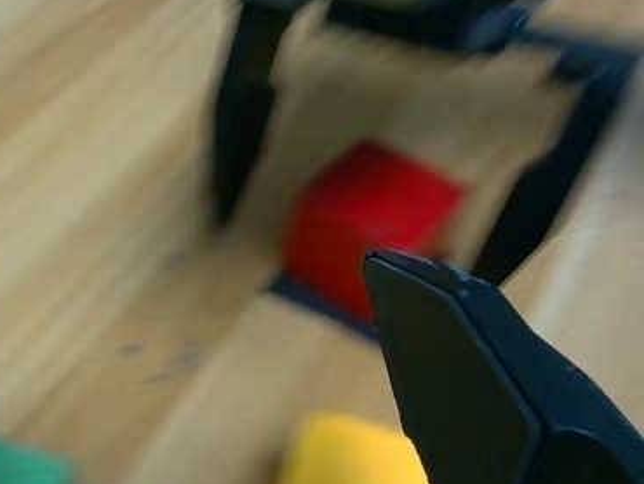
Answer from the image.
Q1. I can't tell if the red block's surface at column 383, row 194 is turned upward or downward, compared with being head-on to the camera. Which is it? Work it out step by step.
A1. Normal (right, down, forward): (0.17, -0.62, -0.76)
Result: up

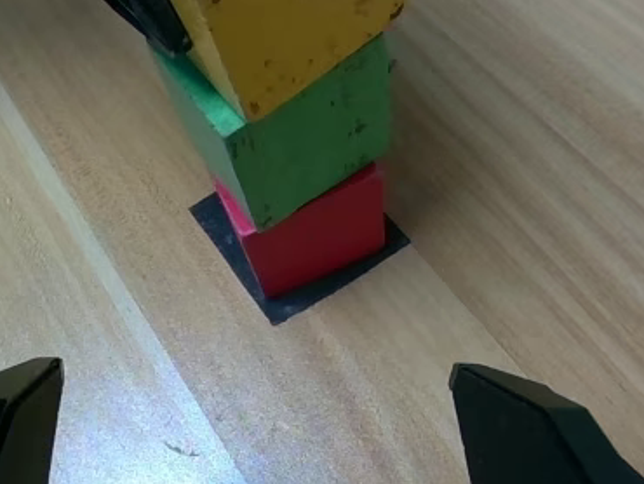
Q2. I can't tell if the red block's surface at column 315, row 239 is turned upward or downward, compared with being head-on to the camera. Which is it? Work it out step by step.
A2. Normal (right, down, forward): (0.41, 0.74, -0.53)
Result: down

